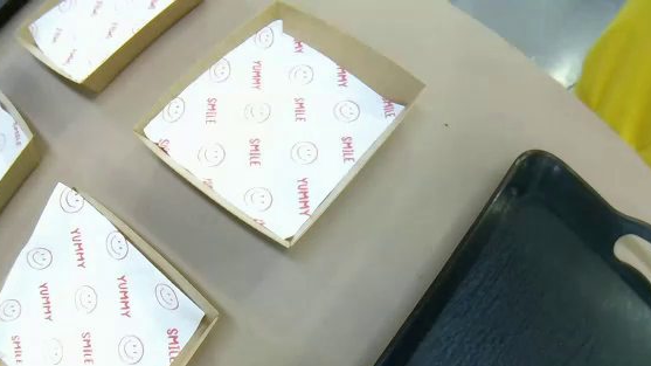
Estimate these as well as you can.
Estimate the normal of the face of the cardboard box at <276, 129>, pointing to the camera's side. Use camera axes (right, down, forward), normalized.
(0.08, -0.38, -0.92)
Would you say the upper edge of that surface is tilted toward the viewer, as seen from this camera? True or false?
false
